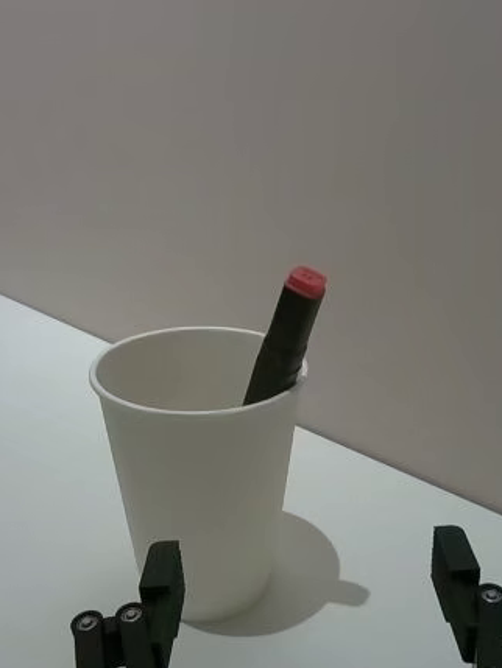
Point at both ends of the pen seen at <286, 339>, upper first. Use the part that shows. <314, 270> and <258, 409>
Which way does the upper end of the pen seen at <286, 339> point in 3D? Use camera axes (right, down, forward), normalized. [0.31, -0.83, -0.46]
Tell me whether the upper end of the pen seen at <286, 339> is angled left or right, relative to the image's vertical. Right.
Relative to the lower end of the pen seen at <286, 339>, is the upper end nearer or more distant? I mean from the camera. Nearer.
